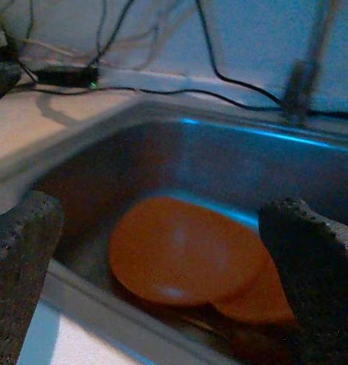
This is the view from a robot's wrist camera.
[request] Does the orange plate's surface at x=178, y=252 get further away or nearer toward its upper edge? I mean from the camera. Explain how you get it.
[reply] Normal (right, down, forward): x=-0.03, y=-0.83, z=-0.56
Result: Further away.
